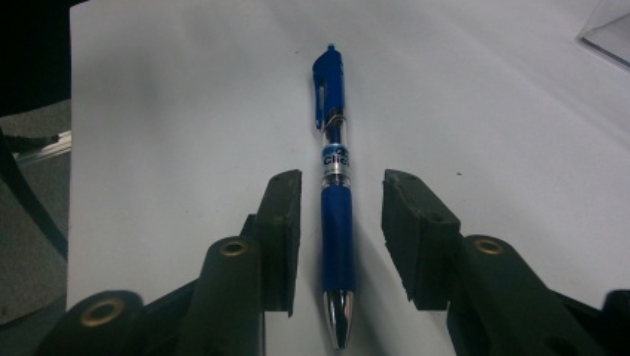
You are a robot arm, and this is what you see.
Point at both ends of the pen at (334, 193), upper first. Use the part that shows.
(327, 45) and (341, 347)
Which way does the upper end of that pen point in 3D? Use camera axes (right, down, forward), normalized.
x=0.00, y=-0.83, z=0.56
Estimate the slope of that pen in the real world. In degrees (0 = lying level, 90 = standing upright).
0°
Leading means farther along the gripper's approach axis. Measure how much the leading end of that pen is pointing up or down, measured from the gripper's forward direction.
38° up
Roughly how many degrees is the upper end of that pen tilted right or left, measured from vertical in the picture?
2° left
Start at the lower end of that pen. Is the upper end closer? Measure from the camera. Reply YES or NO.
NO
